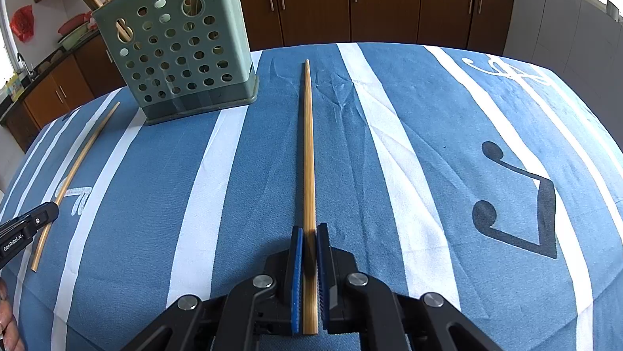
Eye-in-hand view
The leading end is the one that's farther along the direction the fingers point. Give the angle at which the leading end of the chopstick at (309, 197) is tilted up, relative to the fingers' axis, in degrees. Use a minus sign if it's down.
34
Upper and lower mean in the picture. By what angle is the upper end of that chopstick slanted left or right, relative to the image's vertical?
1 deg left
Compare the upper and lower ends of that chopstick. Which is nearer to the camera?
lower
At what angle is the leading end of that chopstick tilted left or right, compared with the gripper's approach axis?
1 deg left
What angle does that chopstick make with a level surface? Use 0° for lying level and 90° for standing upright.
1 deg
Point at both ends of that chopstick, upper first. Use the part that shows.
(307, 59) and (311, 334)
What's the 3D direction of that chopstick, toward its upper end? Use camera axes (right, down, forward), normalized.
x=-0.02, y=-0.76, z=0.65
